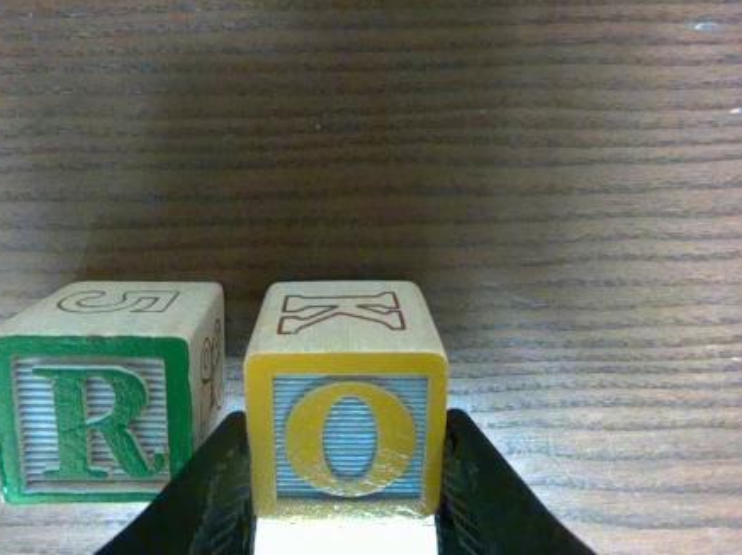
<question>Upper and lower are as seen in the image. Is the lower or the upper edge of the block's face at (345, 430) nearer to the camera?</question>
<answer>upper</answer>
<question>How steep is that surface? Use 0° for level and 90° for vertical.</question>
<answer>4 degrees</answer>
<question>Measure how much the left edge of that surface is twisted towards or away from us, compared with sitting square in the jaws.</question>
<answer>0 degrees</answer>
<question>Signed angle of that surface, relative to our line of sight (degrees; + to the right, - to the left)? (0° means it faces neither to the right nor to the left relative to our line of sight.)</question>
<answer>1</answer>
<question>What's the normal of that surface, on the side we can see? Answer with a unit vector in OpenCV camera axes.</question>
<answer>(0.06, 0.21, -0.98)</answer>
